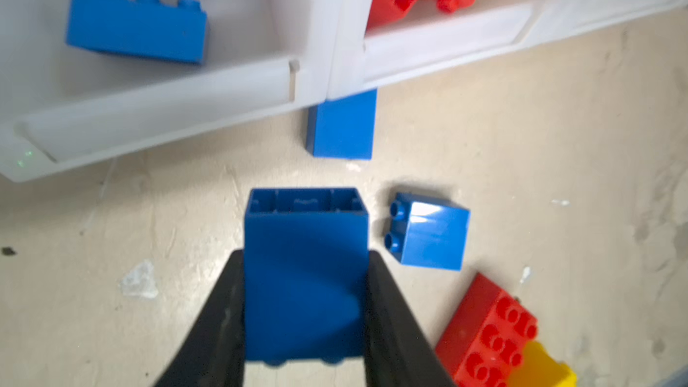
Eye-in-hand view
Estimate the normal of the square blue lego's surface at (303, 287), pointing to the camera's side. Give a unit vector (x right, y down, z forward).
x=0.14, y=0.31, z=-0.94
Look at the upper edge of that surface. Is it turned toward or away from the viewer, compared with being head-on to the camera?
toward the viewer
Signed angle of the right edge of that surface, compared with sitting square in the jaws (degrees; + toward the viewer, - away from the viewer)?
-2
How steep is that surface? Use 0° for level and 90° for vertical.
11°
